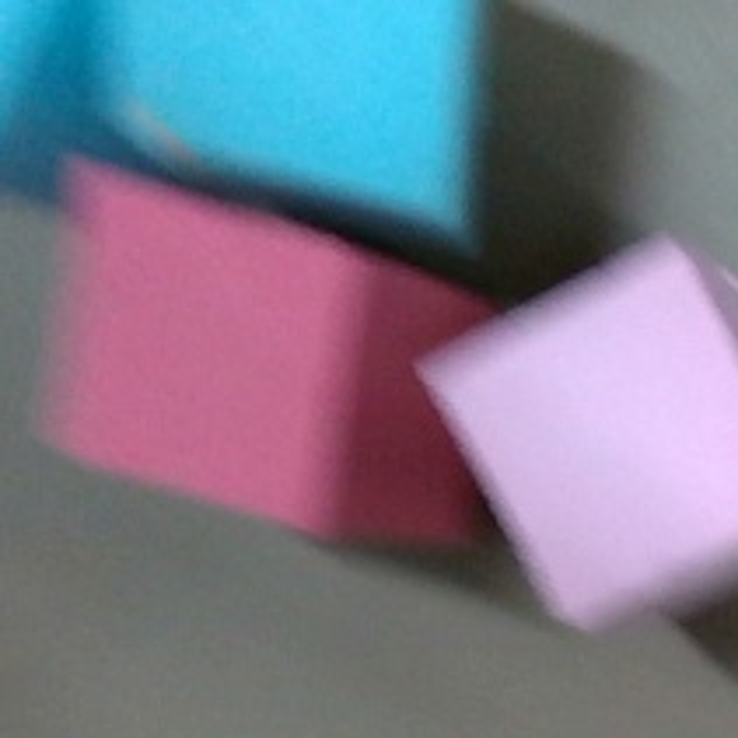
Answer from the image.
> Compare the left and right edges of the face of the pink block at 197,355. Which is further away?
Left
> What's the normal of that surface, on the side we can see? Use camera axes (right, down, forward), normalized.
(-0.51, -0.11, -0.85)
